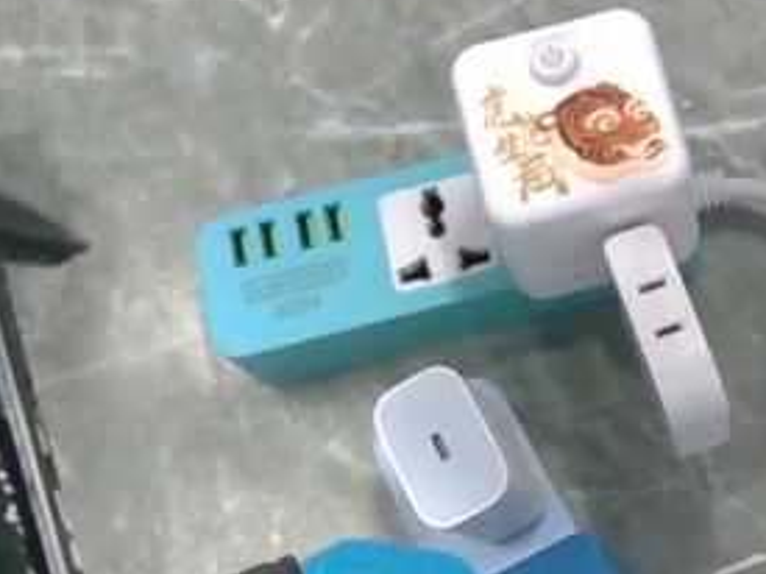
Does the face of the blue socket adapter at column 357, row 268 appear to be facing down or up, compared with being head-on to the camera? up
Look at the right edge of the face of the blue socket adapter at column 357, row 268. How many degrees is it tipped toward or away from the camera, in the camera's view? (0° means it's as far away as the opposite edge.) toward by 20 degrees
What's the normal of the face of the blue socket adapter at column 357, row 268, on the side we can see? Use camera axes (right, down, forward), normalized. x=-0.31, y=-0.31, z=-0.90
